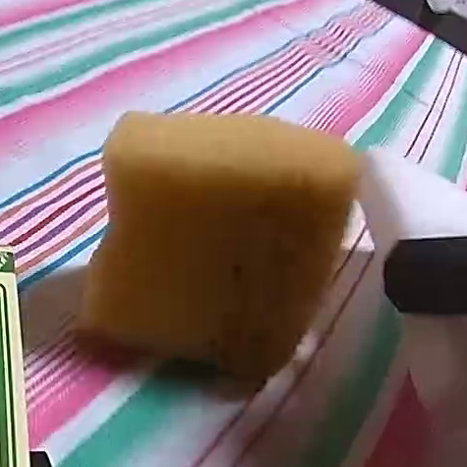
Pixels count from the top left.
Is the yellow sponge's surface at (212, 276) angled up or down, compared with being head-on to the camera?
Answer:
Down.
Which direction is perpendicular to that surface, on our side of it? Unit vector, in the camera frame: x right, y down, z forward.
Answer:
x=0.04, y=0.63, z=-0.77
